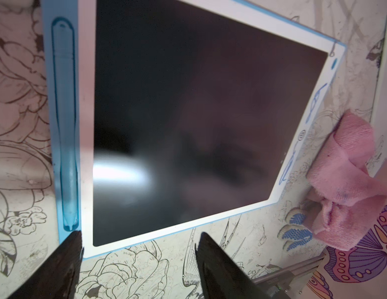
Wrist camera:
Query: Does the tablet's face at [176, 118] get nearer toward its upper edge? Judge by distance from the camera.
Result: yes
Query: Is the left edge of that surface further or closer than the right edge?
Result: closer
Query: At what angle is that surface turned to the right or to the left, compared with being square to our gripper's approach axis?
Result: 22 degrees right
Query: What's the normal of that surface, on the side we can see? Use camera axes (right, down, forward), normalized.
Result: (0.61, 0.38, -0.70)
